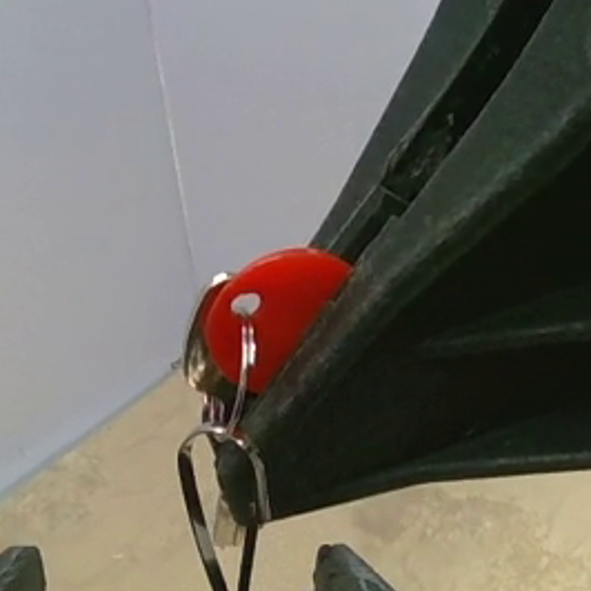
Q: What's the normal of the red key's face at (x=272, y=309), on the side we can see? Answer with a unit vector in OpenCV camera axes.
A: [0.26, 0.49, -0.83]
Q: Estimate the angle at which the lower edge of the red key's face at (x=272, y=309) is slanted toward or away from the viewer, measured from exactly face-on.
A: 31° away from the viewer.
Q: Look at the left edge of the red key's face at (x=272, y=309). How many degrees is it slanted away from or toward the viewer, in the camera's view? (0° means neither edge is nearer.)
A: 16° toward the viewer.
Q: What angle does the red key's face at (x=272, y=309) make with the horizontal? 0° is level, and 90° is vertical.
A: 82°.
